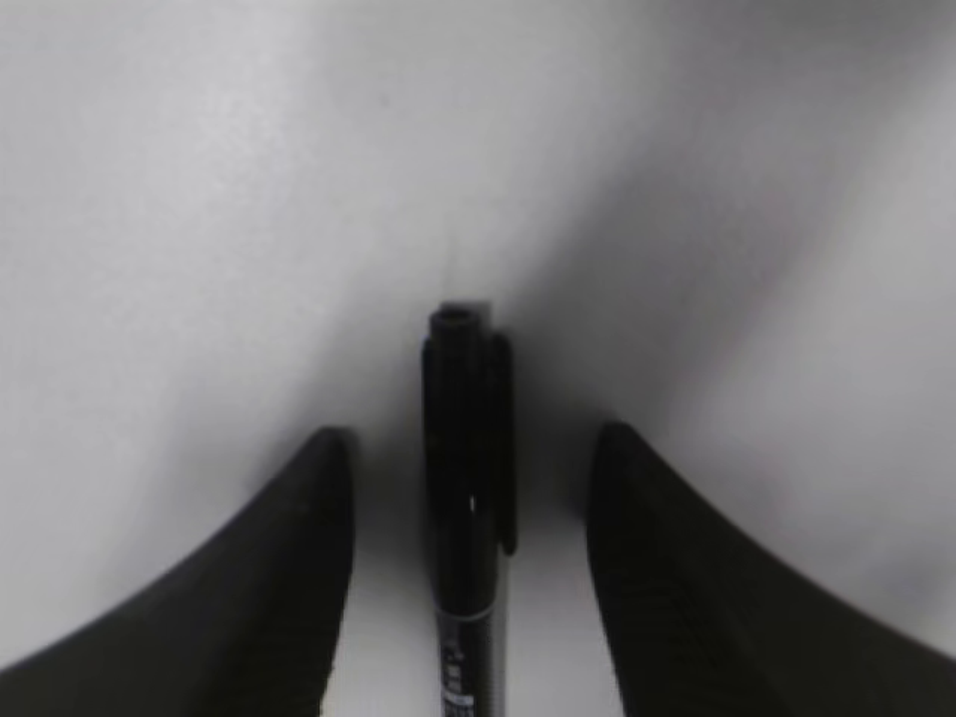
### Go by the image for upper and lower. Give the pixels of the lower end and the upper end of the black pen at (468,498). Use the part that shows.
(465,716) and (470,306)

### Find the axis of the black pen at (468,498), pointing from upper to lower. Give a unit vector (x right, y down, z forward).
(-0.01, 0.93, 0.37)

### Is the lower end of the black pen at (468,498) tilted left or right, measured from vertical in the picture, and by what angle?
1° left

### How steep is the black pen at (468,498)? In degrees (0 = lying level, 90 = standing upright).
2°

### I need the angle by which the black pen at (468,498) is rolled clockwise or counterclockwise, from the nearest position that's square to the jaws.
1° clockwise

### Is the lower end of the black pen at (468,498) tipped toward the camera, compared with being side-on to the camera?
no

